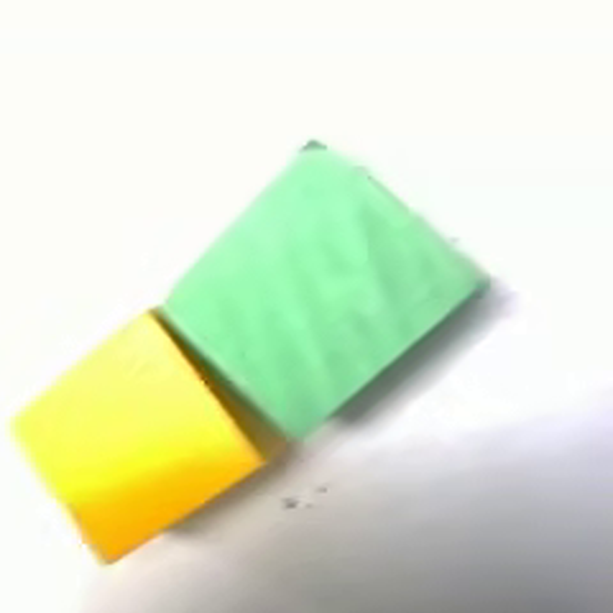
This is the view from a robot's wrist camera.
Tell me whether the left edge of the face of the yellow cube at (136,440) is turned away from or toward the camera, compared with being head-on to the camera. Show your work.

Normal (right, down, forward): [-0.15, 0.05, -0.99]
Result: away

